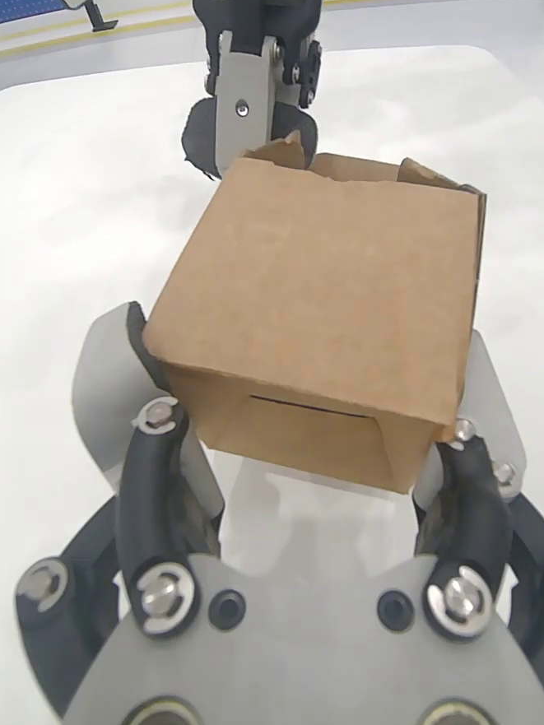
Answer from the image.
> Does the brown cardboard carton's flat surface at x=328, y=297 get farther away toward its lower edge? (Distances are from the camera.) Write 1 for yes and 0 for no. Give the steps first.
Normal (right, down, forward): x=-0.10, y=-0.47, z=-0.87
Result: 0
